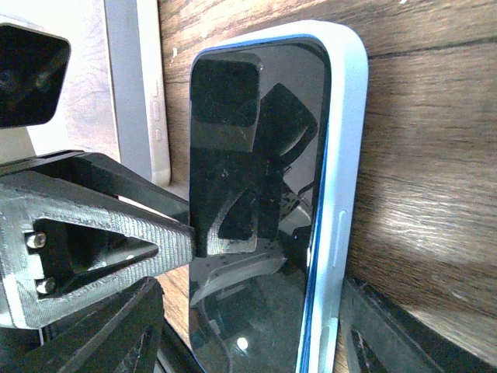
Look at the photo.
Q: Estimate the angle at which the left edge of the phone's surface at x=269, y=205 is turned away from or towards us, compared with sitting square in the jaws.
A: Away by 50 degrees.
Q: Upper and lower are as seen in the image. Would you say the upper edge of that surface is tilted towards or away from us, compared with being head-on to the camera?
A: Towards.
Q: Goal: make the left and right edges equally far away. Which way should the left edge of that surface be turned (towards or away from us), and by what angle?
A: Turn it towards us by 47 degrees.
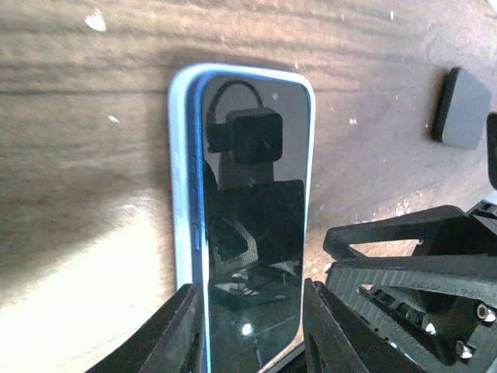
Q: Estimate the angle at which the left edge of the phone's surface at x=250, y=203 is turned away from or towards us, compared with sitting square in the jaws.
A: Towards by 41 degrees.
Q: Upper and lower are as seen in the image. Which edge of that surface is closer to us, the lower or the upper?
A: Upper.
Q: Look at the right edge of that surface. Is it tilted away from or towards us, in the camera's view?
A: Away.
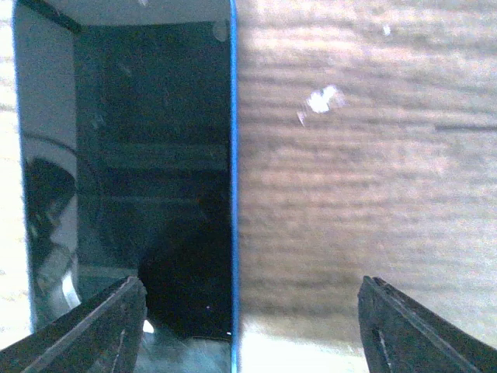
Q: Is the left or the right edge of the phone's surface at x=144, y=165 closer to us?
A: Right.
